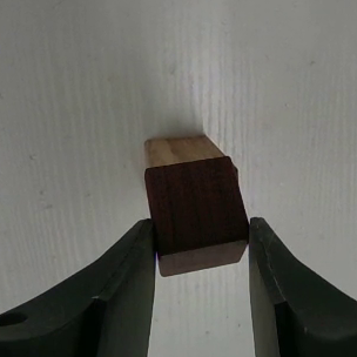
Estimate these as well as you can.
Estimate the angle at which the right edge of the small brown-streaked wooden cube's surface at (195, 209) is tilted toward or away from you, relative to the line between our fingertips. away by 5°
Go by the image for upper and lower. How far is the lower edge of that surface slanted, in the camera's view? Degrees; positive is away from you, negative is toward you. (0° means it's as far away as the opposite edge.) -20
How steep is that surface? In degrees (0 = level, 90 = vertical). 41°
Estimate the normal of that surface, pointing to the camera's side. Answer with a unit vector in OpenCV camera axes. (0.00, -0.41, -0.91)
